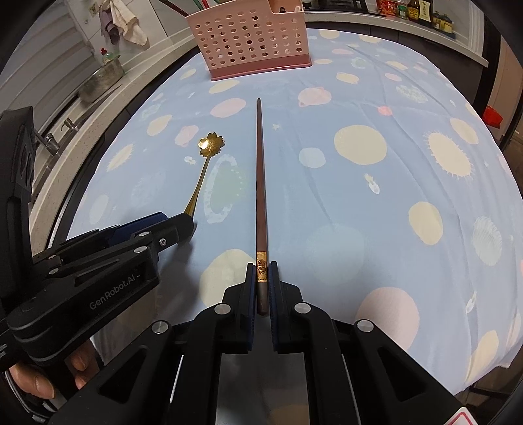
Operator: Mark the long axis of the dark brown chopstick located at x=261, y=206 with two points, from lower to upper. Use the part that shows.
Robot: x=263, y=315 and x=259, y=98
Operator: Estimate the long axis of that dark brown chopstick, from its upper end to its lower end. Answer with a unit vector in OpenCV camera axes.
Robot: (0.02, 0.85, -0.53)
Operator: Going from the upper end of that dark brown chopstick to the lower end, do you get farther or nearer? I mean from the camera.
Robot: Nearer.
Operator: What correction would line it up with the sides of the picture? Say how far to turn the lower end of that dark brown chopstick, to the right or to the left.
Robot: Turn it 1 deg left.
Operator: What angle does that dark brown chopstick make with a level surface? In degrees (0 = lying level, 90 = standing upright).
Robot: 3 deg.
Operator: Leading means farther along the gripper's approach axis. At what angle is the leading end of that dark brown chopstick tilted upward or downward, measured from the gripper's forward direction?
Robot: 45 deg up.
